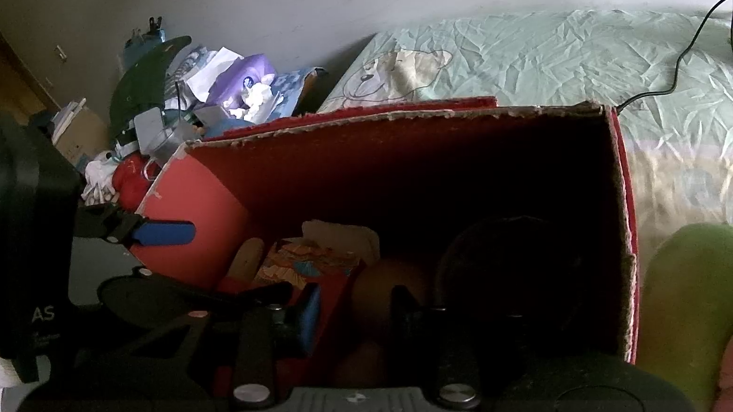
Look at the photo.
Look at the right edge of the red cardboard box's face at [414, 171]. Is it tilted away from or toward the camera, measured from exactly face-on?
toward

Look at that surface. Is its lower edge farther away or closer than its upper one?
farther away

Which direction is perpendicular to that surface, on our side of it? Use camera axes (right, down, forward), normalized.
[-0.34, 0.80, -0.49]

